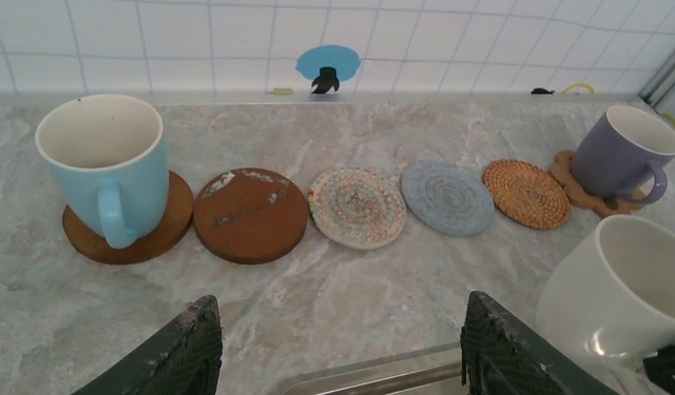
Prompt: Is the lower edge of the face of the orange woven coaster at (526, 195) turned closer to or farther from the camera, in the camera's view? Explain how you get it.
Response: Normal (right, down, forward): (0.17, -0.63, -0.76)
Result: Closer.

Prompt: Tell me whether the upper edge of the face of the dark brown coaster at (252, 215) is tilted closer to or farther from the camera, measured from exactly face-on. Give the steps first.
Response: Normal (right, down, forward): (0.18, -0.63, -0.75)
Result: Farther.

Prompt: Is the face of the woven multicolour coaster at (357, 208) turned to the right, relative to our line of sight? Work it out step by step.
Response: Normal (right, down, forward): (0.19, -0.63, -0.75)
Result: Yes.

